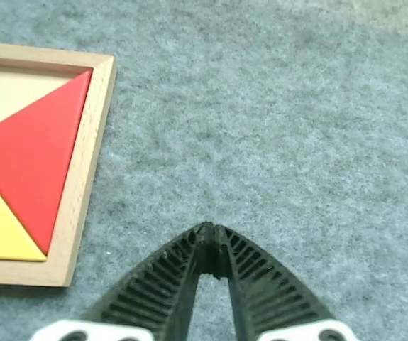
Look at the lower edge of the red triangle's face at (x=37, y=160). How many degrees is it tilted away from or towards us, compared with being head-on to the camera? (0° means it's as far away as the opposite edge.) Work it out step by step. Normal (right, down, forward): [0.05, -0.34, -0.94]
Result: towards us by 23 deg
